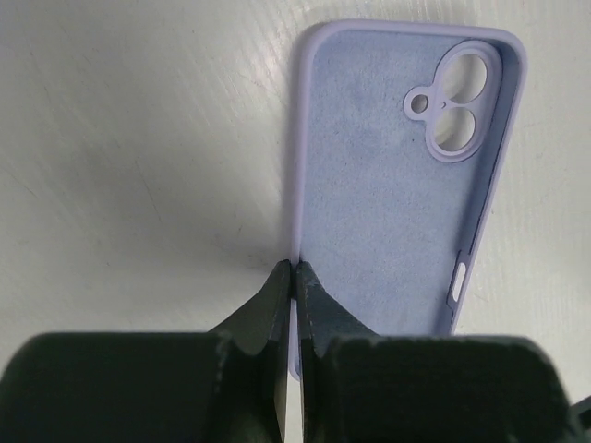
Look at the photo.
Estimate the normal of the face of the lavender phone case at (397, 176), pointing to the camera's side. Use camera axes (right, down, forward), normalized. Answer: x=0.20, y=0.41, z=-0.89
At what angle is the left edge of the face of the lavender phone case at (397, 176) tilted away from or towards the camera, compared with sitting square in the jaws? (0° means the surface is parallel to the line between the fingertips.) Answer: Towards the camera by 12 deg.
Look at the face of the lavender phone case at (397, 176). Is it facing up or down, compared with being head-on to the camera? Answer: Down.
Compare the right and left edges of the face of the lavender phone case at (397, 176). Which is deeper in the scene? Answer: The right edge.
